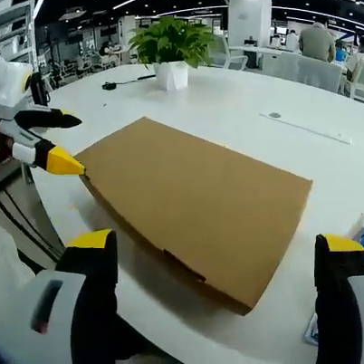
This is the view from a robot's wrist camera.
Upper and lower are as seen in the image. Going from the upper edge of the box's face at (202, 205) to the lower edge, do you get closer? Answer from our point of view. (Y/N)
Y

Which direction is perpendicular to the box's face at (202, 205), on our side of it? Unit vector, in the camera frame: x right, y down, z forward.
[-0.11, -0.71, -0.70]

